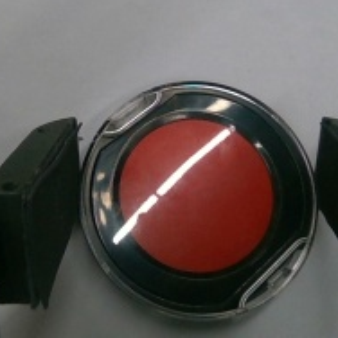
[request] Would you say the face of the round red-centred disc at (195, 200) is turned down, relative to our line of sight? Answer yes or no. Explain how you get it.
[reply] Normal (right, down, forward): (0.05, -0.24, -0.97)
Result: No
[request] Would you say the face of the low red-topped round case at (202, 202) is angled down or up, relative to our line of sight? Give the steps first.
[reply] Normal (right, down, forward): (0.05, -0.23, -0.97)
Result: Up
